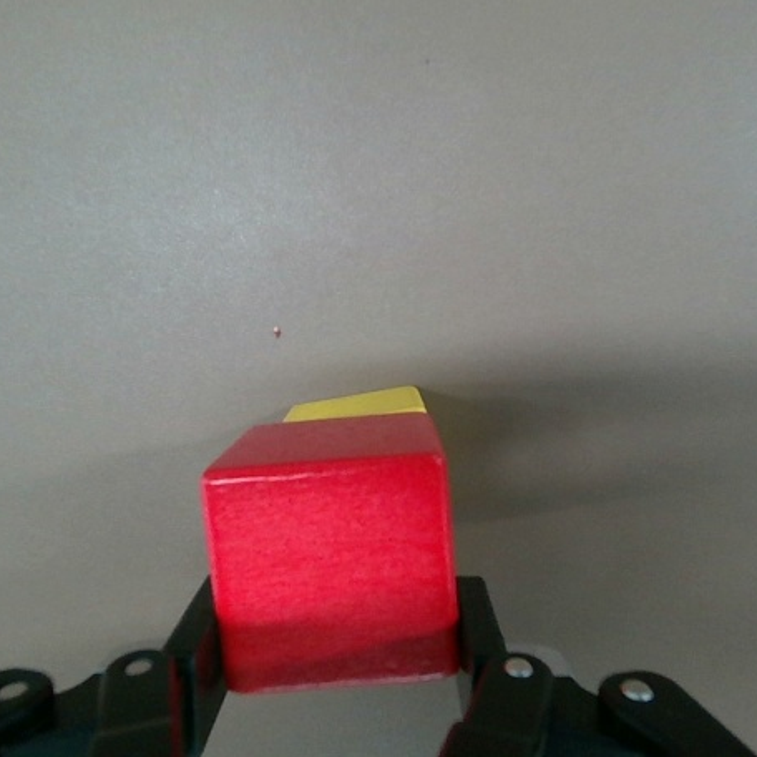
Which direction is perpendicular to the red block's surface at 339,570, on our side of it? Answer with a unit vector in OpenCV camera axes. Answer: (-0.02, 0.11, -0.99)
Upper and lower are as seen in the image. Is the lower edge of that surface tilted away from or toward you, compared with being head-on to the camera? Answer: Away from me.
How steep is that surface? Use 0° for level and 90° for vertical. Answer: 3 deg.
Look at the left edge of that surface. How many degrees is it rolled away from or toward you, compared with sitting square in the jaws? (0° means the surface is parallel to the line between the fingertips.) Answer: 0 deg.
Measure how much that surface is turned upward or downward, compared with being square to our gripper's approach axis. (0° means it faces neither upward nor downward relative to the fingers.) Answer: 0 deg.
